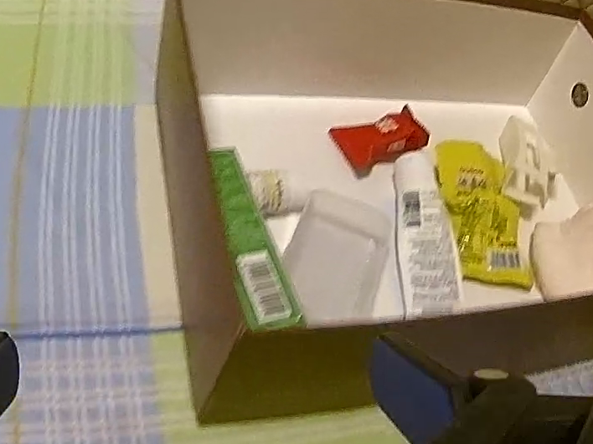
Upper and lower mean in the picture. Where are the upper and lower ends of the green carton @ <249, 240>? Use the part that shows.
<218, 148> and <279, 332>
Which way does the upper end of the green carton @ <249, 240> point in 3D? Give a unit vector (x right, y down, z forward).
[-0.31, -0.77, 0.56]
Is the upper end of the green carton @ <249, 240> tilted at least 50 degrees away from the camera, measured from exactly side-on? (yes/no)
No.
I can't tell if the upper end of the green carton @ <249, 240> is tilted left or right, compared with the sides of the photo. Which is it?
Left.
